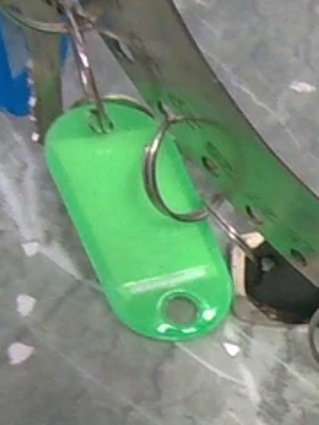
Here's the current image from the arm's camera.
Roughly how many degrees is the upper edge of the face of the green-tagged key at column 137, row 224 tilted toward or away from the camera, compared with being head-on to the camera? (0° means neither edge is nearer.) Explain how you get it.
Normal (right, down, forward): (-0.13, -0.10, -0.99)
Result: away from the camera by 5 degrees

